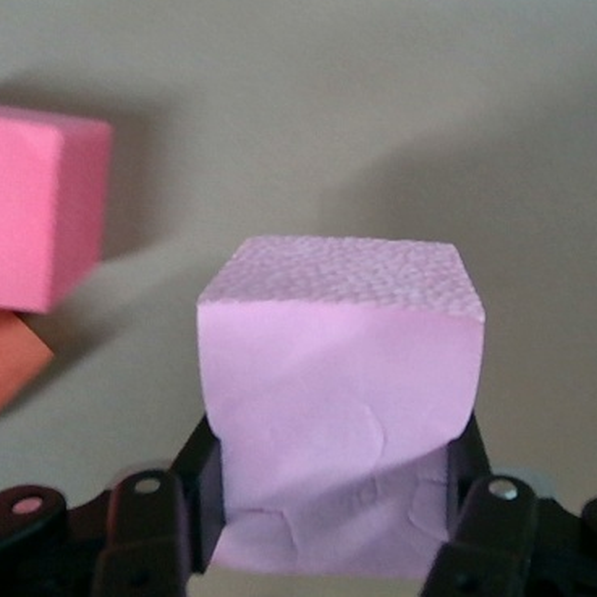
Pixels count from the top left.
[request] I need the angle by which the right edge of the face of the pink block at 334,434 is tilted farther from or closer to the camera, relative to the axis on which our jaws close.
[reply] Farther from the camera by 1 deg
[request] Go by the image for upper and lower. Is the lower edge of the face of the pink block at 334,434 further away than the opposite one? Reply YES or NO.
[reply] YES
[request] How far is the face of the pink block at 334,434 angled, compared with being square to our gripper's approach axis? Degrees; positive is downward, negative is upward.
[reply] 7
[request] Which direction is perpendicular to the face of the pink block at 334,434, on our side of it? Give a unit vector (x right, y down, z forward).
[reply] [-0.11, 0.34, -0.94]
